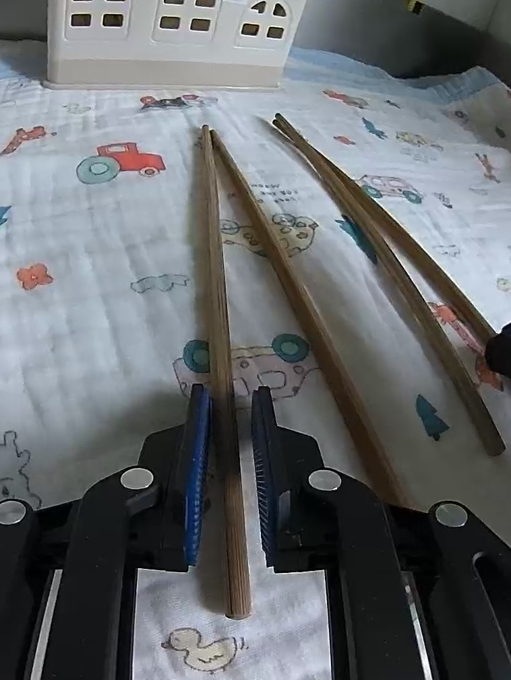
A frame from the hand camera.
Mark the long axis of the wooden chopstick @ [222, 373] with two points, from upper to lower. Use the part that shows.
[207, 124] and [240, 618]
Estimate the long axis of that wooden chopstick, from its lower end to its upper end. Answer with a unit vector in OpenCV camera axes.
x=-0.10, y=-0.84, z=0.53
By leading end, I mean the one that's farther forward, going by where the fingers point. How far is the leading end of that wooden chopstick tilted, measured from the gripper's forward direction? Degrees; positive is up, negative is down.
36
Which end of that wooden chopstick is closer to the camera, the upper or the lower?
The lower end.
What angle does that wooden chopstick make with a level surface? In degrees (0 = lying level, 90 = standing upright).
1 deg.
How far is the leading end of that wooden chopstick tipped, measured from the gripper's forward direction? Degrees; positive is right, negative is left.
-5
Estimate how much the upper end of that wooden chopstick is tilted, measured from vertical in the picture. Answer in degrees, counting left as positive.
4
